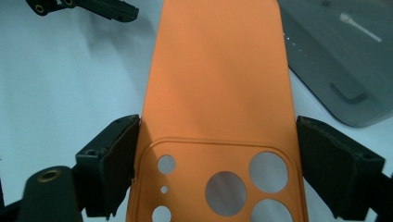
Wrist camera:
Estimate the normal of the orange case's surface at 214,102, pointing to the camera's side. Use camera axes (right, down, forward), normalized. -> x=-0.02, y=-0.40, z=-0.92
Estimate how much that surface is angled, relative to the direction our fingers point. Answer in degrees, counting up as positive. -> 41
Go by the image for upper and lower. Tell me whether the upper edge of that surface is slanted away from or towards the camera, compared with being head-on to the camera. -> Away
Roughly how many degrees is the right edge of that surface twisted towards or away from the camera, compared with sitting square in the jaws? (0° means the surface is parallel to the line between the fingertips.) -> Towards by 2°
